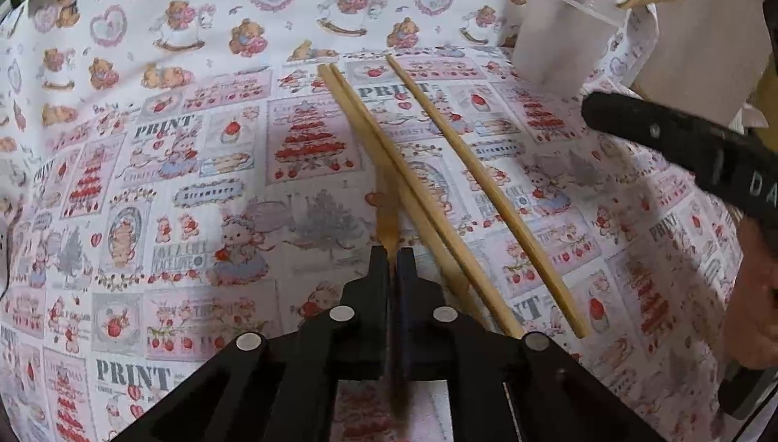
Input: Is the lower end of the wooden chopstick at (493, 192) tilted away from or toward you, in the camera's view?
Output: Toward me
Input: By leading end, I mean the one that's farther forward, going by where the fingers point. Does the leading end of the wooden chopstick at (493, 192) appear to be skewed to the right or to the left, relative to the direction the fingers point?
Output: To the left
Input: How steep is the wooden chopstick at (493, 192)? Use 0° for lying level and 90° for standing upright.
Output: 0 degrees
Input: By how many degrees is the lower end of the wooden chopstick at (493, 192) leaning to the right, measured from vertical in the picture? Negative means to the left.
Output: 35
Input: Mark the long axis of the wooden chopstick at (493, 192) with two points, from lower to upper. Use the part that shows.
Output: (584, 337) and (386, 56)
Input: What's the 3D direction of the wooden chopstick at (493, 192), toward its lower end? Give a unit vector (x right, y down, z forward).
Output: (0.42, 0.82, -0.40)
